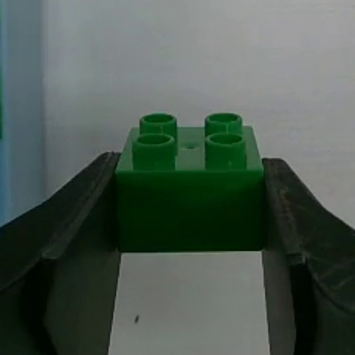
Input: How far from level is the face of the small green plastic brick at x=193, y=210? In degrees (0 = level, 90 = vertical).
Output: 5°
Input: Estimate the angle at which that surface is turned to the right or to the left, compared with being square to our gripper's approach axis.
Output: to the right by 1°
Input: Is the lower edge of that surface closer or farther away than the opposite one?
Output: farther away
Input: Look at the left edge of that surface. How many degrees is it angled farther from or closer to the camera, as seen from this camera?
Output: farther from the camera by 2°
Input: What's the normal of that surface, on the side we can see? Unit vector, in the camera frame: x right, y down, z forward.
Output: [-0.05, 0.36, -0.93]
